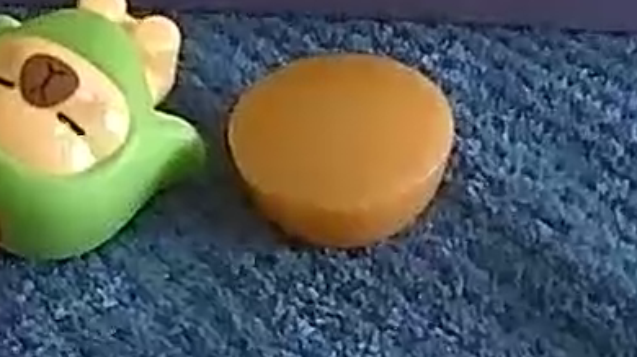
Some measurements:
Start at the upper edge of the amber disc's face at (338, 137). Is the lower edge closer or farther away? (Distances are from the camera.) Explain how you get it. Normal (right, down, forward): [-0.06, -0.65, -0.76]
Result: Closer
